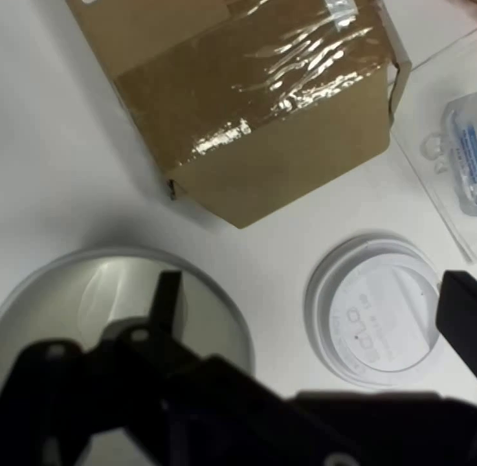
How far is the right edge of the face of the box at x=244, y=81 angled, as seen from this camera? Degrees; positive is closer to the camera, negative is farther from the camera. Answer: -4
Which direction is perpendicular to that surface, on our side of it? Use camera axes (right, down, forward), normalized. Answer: x=0.05, y=0.13, z=-0.99
